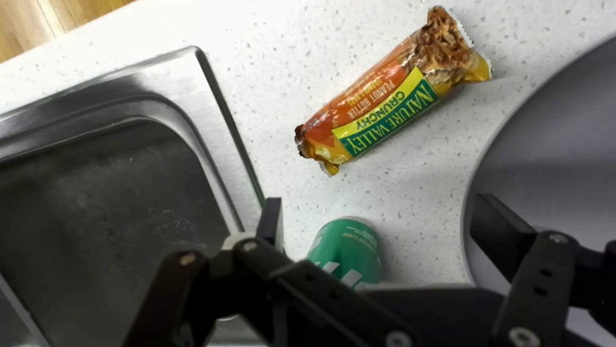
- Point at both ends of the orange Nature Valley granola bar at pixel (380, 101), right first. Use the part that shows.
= (468, 32) and (305, 160)
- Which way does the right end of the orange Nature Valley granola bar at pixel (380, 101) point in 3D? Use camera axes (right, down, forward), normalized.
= (0.71, -0.54, -0.45)
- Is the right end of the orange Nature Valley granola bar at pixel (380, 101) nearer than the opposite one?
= Yes
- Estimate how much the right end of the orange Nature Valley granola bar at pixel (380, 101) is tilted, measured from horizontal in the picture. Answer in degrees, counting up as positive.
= 38
